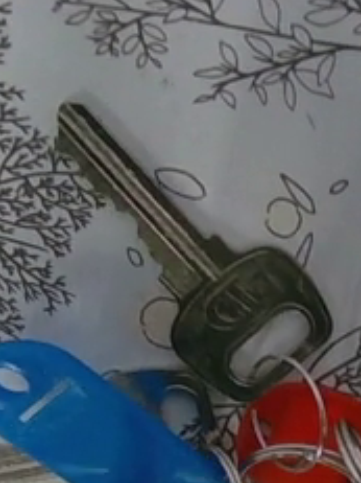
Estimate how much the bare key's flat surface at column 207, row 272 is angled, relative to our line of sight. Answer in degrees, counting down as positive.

10

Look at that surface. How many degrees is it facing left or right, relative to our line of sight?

5° left

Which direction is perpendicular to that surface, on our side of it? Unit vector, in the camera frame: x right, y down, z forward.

x=-0.11, y=0.14, z=-0.98

